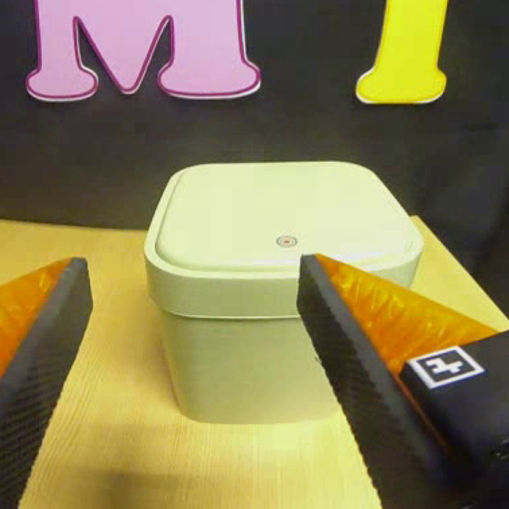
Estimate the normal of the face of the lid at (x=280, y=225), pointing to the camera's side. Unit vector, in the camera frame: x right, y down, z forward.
x=0.02, y=-0.80, z=-0.60
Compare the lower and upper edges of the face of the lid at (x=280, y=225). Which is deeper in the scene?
Upper.
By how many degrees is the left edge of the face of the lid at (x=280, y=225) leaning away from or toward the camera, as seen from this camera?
Toward by 4°.
